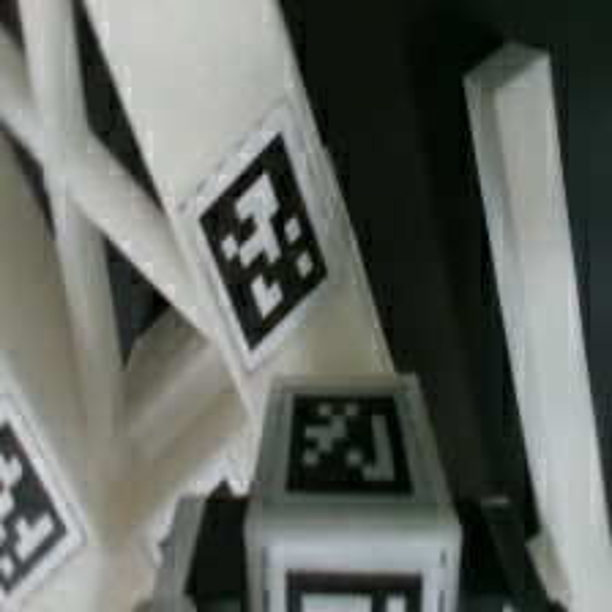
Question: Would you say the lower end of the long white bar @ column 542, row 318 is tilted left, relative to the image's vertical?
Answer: no

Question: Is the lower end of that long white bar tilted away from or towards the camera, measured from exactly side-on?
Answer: away

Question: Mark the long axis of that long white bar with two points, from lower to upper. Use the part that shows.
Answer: column 586, row 611 and column 500, row 50

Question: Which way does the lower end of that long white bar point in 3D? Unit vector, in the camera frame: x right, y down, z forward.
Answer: x=0.42, y=0.84, z=0.35

